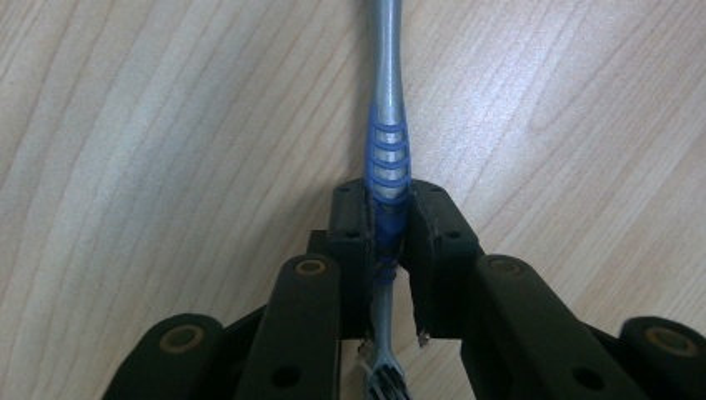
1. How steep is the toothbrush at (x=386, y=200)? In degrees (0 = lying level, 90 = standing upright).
2 degrees.
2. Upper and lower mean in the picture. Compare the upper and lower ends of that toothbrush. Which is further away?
Lower.
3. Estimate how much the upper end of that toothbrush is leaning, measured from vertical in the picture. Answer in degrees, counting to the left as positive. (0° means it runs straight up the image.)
-1
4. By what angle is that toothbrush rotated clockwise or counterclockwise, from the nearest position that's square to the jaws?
0 degrees.
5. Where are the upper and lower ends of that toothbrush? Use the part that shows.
(x=390, y=0) and (x=381, y=399)
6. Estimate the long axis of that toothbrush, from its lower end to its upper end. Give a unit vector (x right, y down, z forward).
x=0.01, y=-0.98, z=-0.18
